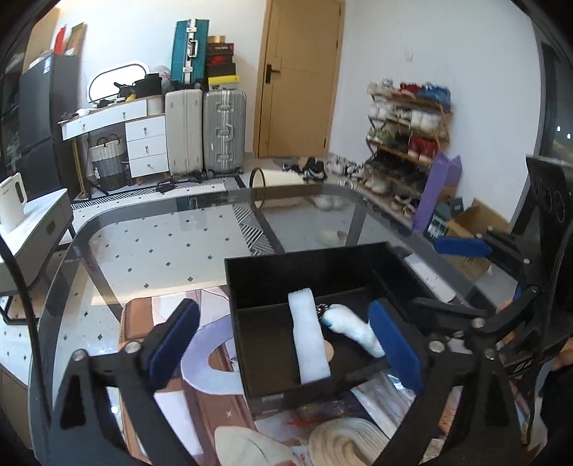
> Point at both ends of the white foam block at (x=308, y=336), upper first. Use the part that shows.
(x=298, y=290) and (x=317, y=381)
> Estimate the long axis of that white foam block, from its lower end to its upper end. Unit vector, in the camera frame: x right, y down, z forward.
x=-0.12, y=-0.58, z=0.81
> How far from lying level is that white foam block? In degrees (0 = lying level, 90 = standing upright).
3 deg.
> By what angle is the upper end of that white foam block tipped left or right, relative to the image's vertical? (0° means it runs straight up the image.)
12 deg left.
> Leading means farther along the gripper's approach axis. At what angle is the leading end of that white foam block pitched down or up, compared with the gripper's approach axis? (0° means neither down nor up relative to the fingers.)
22 deg up.
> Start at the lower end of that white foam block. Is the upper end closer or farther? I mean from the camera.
Farther.
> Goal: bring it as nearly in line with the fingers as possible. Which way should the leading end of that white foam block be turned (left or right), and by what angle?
Turn it 7 deg right.
